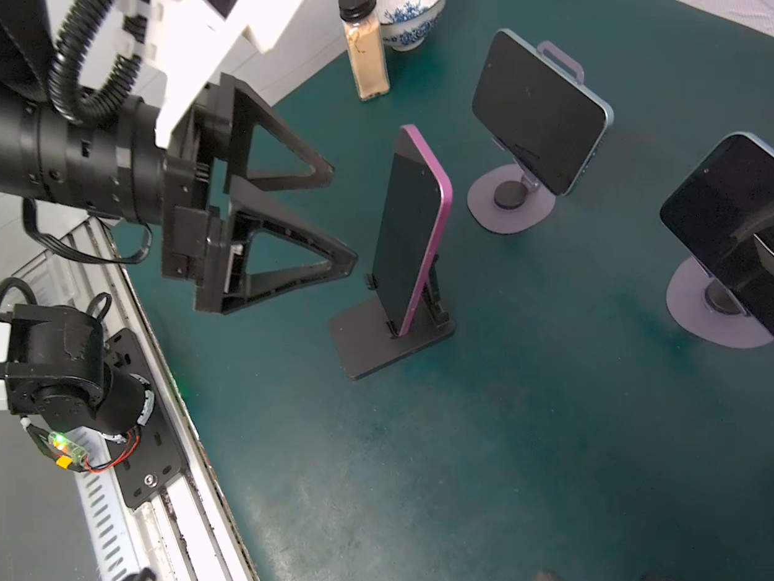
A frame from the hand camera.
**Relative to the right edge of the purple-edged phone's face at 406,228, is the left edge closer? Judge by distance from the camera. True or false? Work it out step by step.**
Normal (right, down, forward): (-0.92, 0.17, -0.36)
Result: False.

